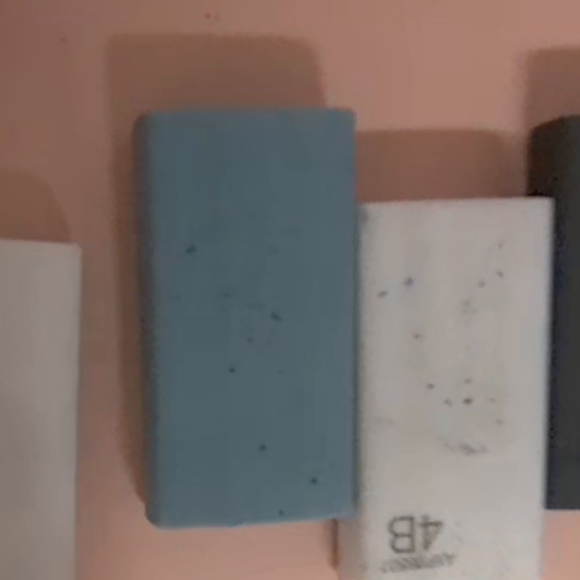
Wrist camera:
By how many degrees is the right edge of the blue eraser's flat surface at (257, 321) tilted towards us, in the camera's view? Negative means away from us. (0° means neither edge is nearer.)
-14
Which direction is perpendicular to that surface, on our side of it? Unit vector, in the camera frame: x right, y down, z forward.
[0.27, -0.01, -0.96]
